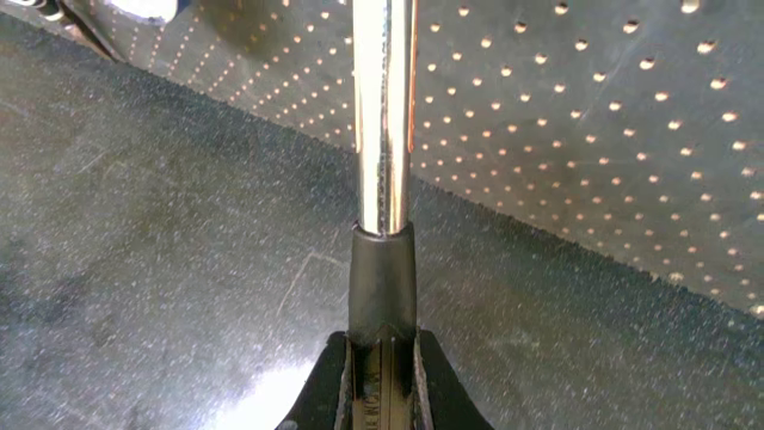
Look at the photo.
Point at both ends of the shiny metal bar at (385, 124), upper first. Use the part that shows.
(385, 0) and (385, 234)
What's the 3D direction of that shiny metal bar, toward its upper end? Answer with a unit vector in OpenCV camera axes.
x=0.00, y=-0.87, z=-0.49
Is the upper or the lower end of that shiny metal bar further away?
The lower end.
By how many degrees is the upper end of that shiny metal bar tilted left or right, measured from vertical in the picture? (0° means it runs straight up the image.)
0 deg.
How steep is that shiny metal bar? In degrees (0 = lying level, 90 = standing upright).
49 deg.
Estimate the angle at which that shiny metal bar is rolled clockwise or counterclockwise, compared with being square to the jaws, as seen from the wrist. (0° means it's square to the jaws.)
1 deg counterclockwise.
